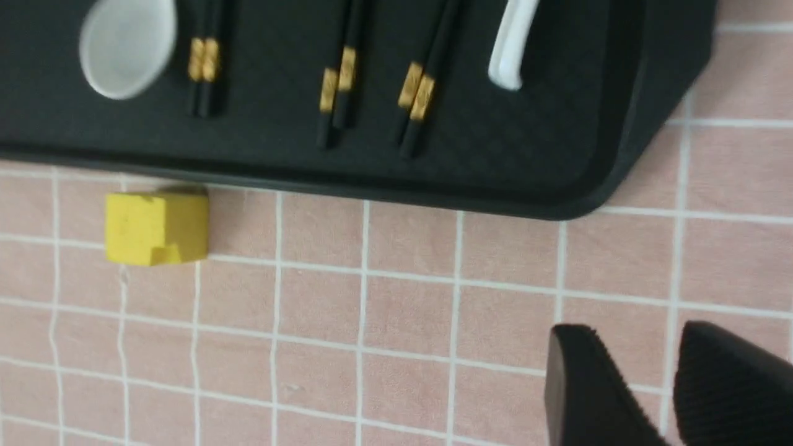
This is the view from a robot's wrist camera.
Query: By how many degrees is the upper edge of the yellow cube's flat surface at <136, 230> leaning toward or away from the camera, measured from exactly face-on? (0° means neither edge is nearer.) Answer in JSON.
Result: {"direction": "away", "degrees": 2}
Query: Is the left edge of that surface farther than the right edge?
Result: yes
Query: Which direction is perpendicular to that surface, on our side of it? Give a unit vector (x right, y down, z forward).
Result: [-0.24, -0.05, -0.97]
